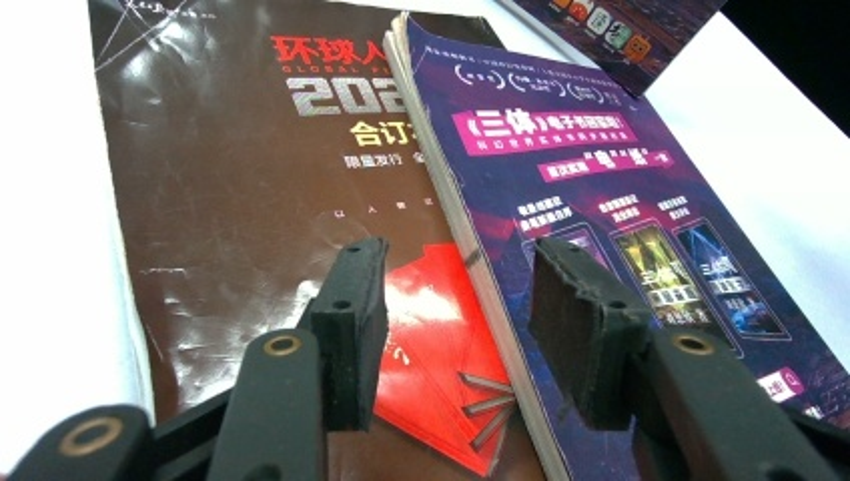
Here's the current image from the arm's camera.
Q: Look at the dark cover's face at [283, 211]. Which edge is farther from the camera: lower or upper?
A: Upper
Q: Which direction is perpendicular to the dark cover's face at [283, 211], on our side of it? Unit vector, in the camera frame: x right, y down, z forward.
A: x=0.36, y=-0.52, z=-0.78
